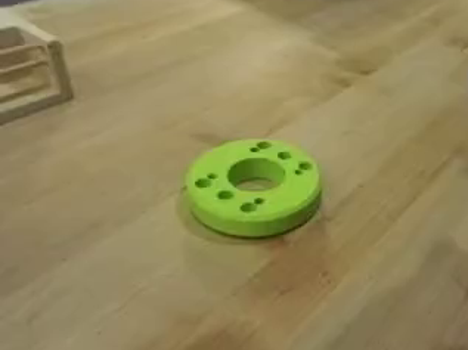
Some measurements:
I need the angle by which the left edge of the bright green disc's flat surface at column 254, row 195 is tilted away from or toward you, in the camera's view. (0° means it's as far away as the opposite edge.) away from me by 3°
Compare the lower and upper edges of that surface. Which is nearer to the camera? the lower edge
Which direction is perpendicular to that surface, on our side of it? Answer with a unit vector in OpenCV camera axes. (-0.05, -0.77, -0.64)
